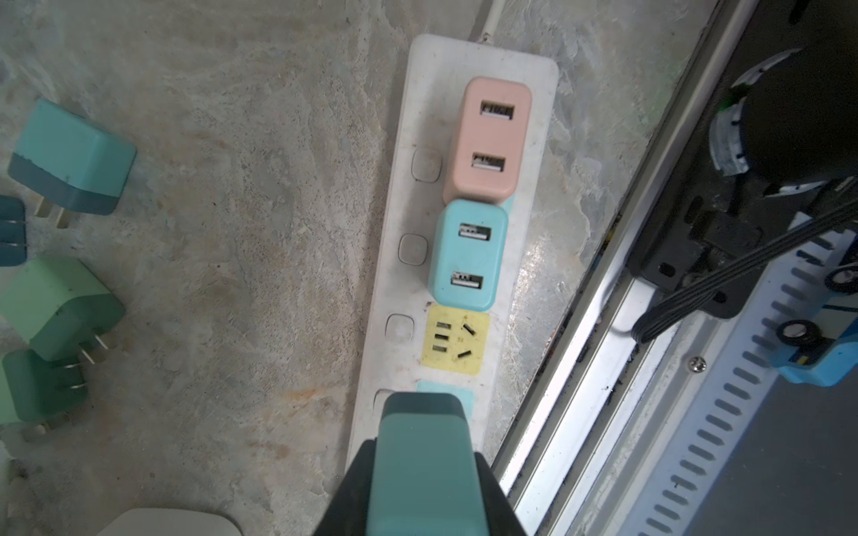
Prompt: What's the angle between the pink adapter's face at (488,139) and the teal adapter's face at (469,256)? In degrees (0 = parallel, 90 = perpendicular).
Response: 1 degree

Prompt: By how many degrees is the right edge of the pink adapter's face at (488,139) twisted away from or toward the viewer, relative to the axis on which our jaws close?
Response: 2 degrees toward the viewer

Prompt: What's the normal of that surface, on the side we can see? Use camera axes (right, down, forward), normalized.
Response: (0.02, 0.03, -1.00)

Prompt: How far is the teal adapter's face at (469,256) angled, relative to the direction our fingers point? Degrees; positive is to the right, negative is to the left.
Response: -1

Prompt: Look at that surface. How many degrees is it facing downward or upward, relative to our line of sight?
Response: 0 degrees

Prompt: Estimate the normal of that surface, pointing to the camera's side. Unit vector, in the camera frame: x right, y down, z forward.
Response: (0.04, 0.04, -1.00)

